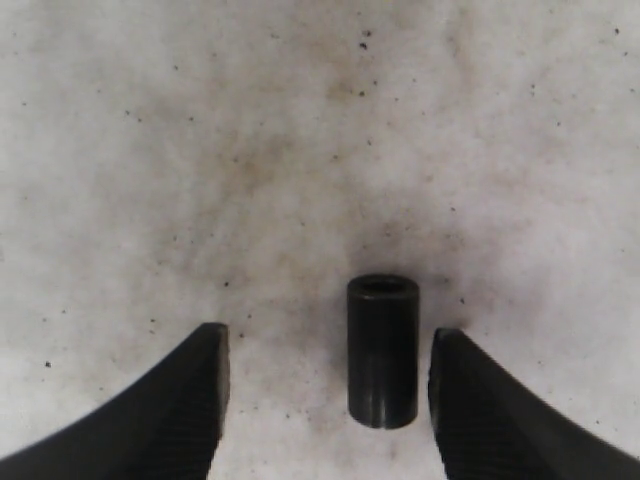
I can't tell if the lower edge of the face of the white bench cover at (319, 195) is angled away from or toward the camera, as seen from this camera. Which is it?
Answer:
Away
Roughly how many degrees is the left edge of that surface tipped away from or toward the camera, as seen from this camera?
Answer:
0°
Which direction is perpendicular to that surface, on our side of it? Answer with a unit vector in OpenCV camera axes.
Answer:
[0.00, 0.25, -0.97]
